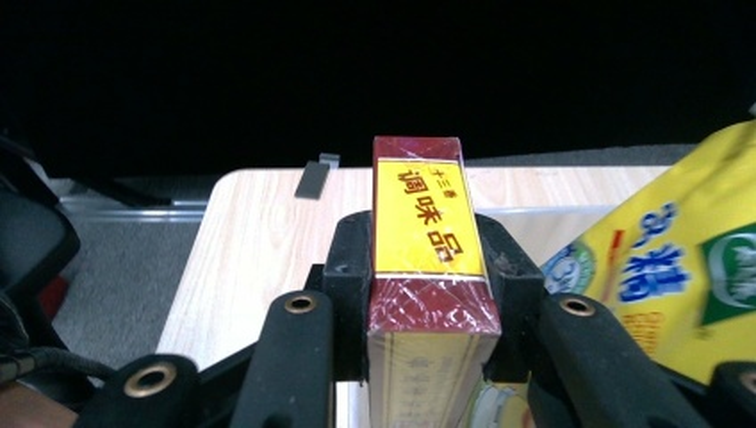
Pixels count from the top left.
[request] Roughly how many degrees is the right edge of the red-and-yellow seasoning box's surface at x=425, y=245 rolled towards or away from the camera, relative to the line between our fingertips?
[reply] Away by 1 degree
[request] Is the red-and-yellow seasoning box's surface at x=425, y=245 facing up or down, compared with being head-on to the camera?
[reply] Up
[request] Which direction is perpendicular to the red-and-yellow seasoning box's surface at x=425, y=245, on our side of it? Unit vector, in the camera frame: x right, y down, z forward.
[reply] (0.02, -0.67, -0.74)
